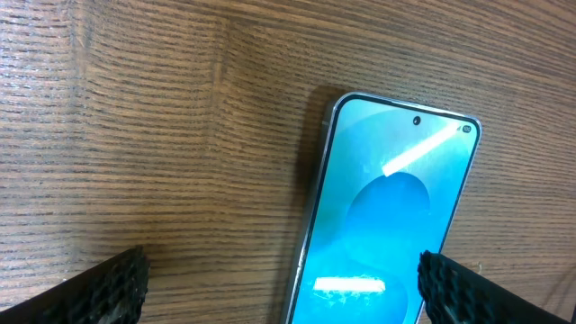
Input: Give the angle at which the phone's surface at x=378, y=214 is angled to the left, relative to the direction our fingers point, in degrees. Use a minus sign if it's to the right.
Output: -17
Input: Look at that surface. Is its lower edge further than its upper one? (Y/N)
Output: Y
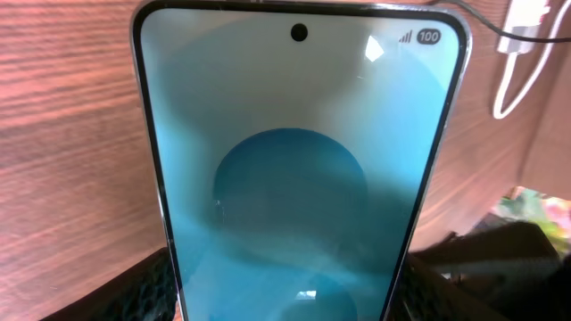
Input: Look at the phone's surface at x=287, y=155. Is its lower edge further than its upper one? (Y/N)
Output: Y
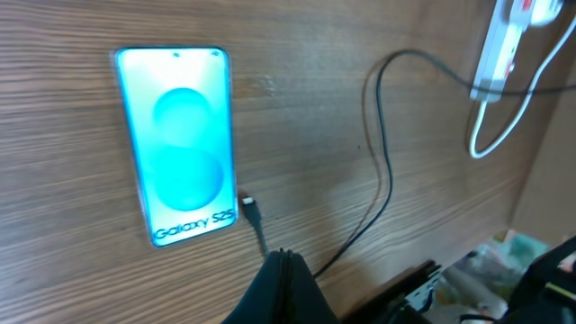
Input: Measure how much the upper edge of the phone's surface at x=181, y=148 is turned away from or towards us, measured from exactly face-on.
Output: towards by 17°
